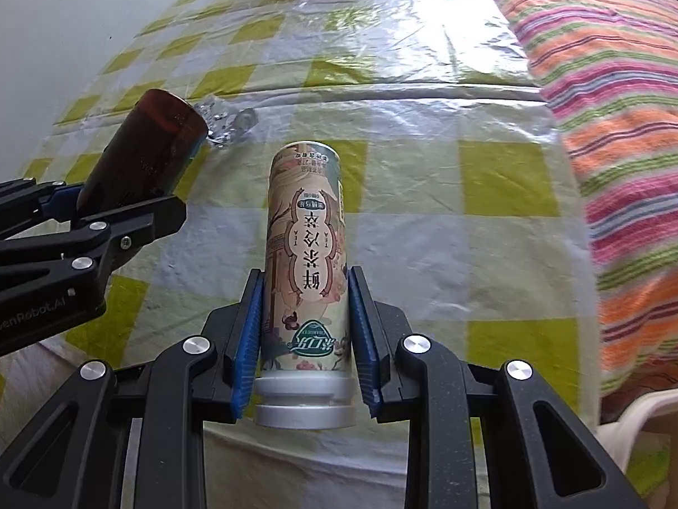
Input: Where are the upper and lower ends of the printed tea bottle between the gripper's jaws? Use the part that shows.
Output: (x=305, y=141) and (x=306, y=428)
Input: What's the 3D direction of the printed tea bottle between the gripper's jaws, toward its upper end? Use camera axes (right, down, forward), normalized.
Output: [-0.05, -0.91, 0.41]
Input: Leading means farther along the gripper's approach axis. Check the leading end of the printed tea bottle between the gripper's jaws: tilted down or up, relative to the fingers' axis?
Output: up
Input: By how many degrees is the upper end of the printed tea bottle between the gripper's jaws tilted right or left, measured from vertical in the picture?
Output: 0°
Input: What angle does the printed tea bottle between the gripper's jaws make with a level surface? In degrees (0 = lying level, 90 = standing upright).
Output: 4°
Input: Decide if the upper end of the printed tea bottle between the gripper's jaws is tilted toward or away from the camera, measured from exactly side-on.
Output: away
